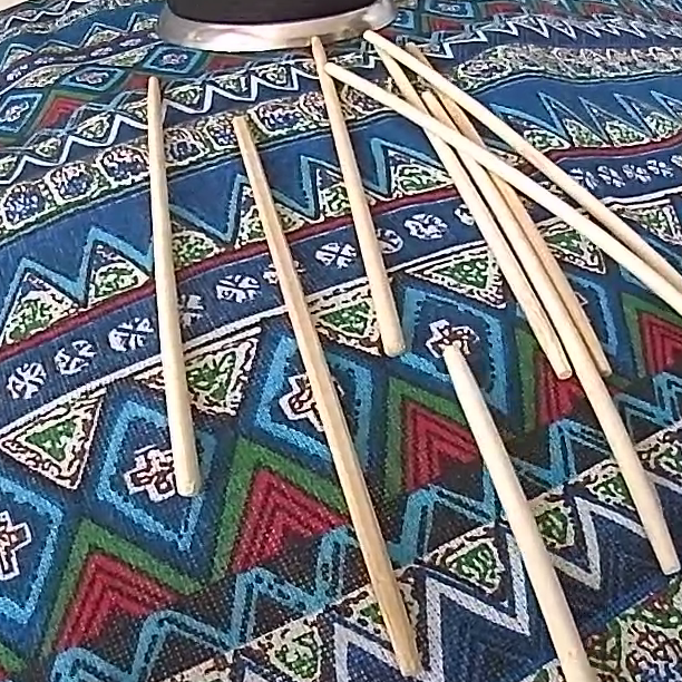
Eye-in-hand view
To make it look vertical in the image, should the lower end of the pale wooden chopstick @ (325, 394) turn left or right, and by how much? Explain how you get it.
Ends: lower (412, 677); upper (236, 115)
Result: turn it left by 17°

